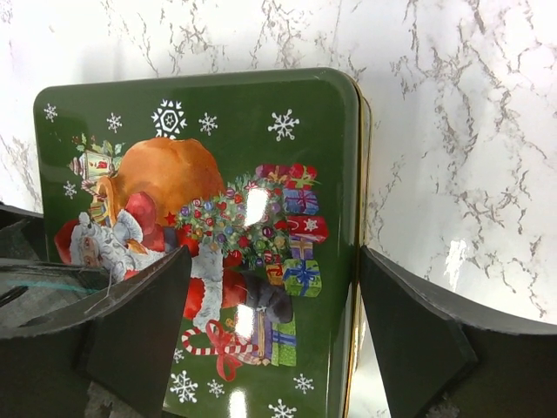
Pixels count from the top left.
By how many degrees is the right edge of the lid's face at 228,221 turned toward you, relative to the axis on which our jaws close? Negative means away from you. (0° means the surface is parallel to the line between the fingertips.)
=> 19
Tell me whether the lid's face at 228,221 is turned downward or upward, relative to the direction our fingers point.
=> up
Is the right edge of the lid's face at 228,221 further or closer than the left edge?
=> closer
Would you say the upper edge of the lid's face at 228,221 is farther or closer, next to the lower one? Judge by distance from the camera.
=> closer
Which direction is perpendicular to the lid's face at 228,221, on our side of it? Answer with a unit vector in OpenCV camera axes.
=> [-0.31, 0.13, -0.94]
